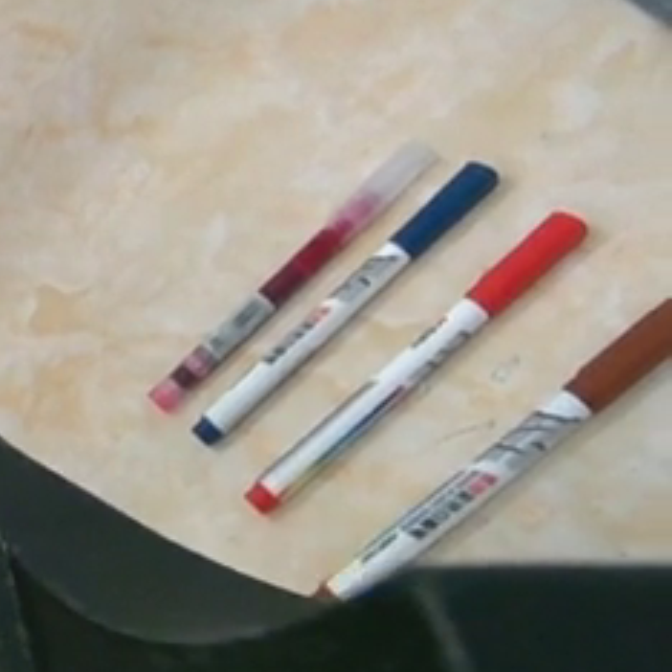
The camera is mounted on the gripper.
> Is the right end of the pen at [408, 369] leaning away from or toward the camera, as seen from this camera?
away
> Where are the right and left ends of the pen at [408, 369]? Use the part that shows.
[577, 219] and [253, 506]
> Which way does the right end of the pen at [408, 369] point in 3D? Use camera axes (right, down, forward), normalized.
(0.70, -0.70, 0.15)
